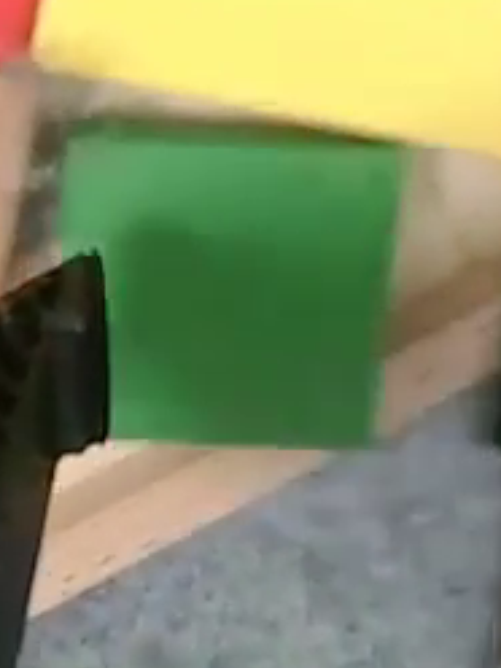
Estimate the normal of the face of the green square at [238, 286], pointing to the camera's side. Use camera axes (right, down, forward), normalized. x=0.08, y=0.52, z=-0.85
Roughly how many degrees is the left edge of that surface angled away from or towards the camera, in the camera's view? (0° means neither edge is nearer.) 5 degrees towards
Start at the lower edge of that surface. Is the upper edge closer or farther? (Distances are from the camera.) Closer
